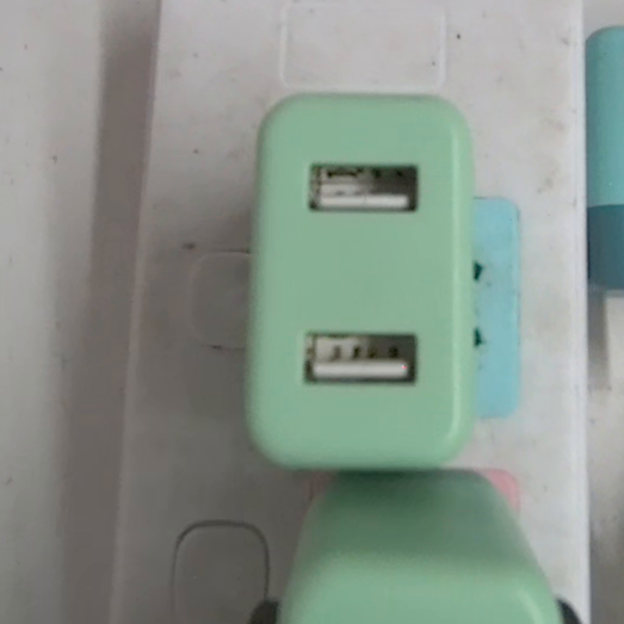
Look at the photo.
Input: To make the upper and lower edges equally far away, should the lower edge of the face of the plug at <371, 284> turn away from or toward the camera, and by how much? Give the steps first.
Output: Normal (right, down, forward): [-0.10, -0.05, -0.99]
Result: turn it away from the camera by 5 degrees
